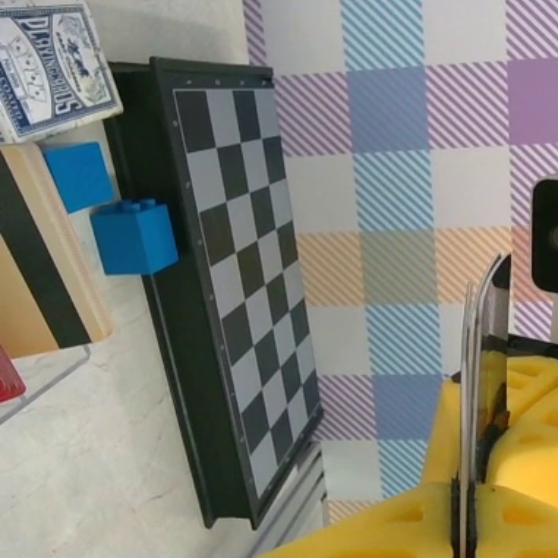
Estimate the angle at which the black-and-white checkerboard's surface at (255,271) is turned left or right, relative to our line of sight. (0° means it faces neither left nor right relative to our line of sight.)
64 deg right

